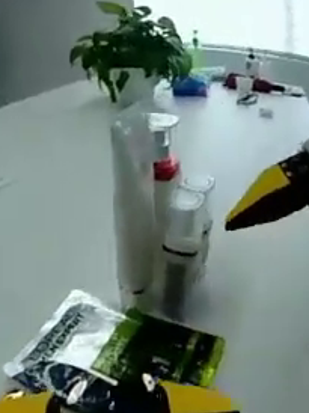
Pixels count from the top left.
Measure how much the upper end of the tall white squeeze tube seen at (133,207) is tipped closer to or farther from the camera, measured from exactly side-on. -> Closer to the camera by 33°.
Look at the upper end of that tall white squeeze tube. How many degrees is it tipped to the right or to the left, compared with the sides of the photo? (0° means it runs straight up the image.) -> To the left by 2°.
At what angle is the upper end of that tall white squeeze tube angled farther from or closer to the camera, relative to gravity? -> Farther from the camera by 1°.
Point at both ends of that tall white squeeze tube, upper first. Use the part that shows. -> (128,107) and (135,306)
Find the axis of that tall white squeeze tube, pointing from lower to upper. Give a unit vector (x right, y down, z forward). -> x=0.01, y=-0.87, z=-0.50
